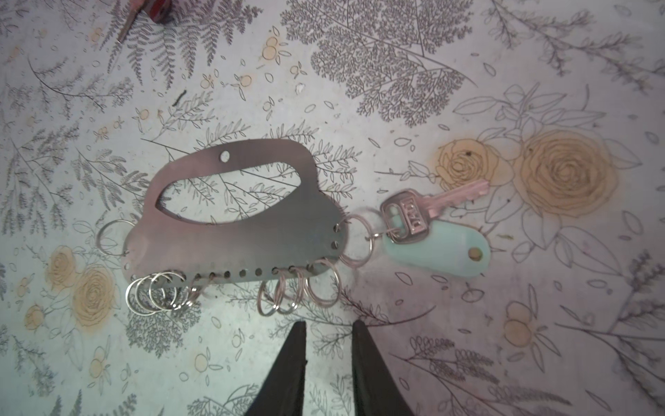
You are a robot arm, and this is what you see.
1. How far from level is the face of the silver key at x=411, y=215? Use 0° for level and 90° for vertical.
1°
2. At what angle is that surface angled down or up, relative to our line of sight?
8° up
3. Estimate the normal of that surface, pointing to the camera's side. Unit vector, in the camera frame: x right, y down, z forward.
[-0.23, -0.16, -0.96]
